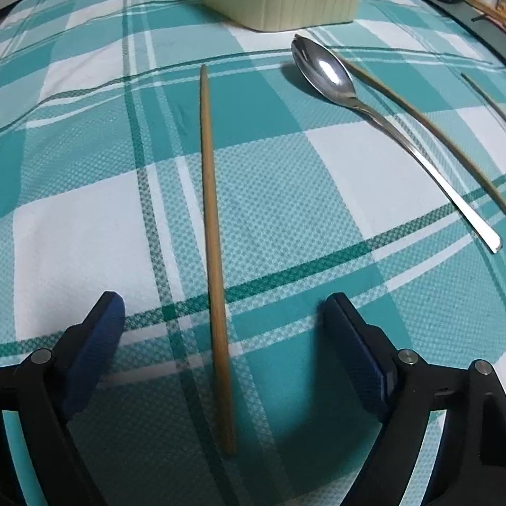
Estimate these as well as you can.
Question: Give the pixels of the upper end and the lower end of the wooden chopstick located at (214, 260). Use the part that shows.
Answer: (202, 65) and (228, 454)

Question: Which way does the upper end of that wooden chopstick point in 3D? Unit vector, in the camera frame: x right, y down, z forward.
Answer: x=-0.12, y=-0.92, z=0.37

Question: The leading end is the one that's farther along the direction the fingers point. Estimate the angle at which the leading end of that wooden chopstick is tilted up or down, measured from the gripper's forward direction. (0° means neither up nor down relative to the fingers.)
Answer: 45° up.

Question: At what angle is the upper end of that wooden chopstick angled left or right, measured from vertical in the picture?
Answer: 4° left.

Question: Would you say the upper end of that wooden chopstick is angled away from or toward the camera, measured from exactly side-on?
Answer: Away from the camera.

